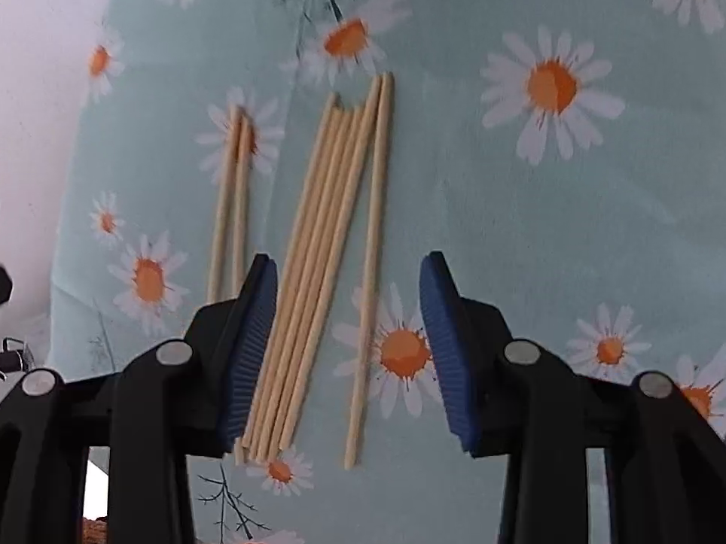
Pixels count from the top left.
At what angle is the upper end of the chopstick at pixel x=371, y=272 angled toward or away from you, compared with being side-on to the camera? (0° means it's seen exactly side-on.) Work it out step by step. Ends: upper x=386, y=73; lower x=351, y=469
Axis, lower to upper (right, down, forward): [0.08, -0.98, -0.16]
Result: toward me by 11°
